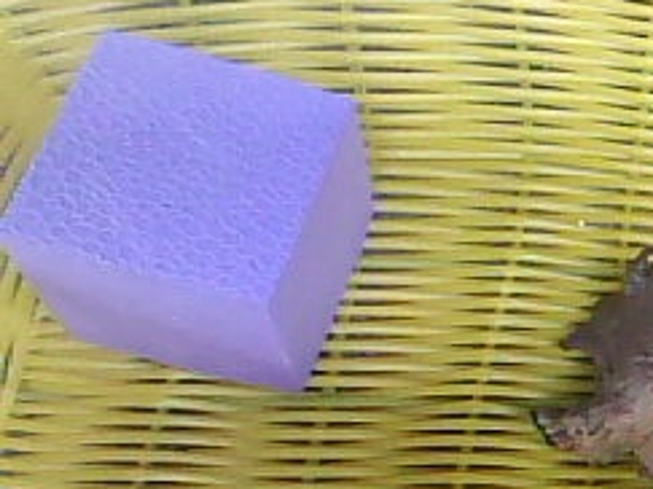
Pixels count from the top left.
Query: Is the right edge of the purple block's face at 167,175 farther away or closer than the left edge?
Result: Closer.
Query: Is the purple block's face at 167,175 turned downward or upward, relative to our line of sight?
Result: Upward.
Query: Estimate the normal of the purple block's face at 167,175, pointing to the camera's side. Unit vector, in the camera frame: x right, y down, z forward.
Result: (-0.09, -0.49, -0.87)
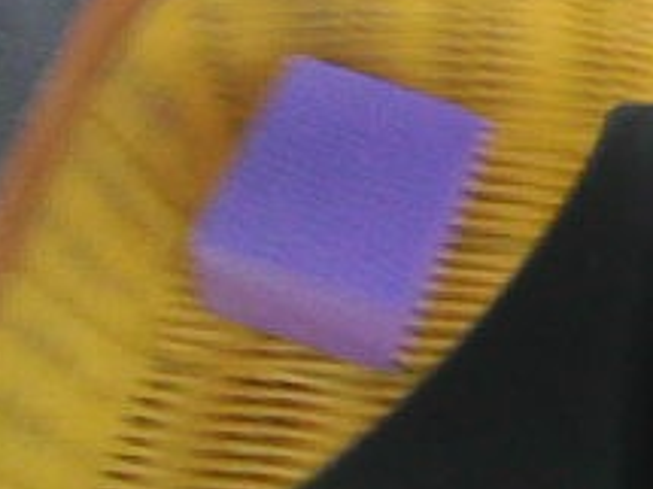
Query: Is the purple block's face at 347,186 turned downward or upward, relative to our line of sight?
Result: Upward.
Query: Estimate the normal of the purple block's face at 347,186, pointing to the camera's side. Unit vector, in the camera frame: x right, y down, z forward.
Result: (-0.01, -0.36, -0.93)
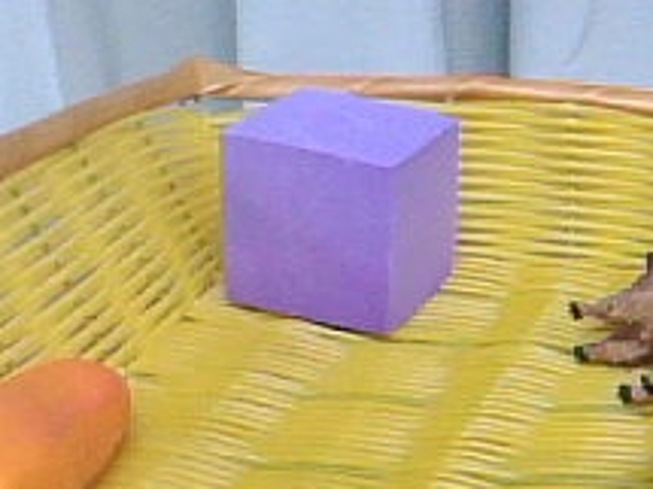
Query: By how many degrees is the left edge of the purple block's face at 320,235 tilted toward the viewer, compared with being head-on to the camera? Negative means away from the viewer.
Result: -26
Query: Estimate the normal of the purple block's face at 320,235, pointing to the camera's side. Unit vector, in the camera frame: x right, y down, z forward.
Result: (-0.41, 0.31, -0.86)
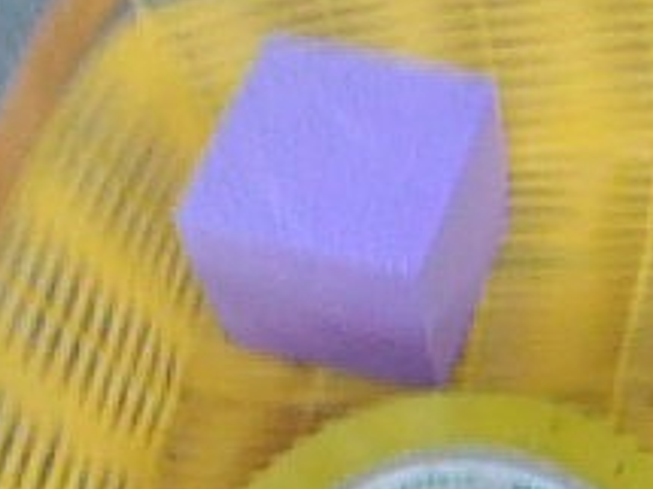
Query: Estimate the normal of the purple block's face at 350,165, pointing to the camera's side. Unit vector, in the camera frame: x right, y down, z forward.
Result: (-0.14, -0.58, -0.80)
